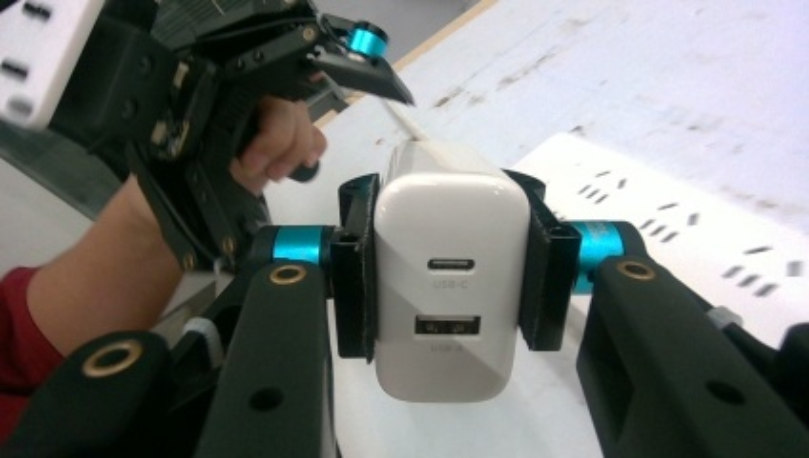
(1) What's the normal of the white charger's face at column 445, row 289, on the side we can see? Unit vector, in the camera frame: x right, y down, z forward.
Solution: [-0.02, 0.28, -0.96]
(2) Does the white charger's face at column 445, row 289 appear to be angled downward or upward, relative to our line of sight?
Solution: down
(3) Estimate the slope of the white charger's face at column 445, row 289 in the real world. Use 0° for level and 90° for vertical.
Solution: 64°
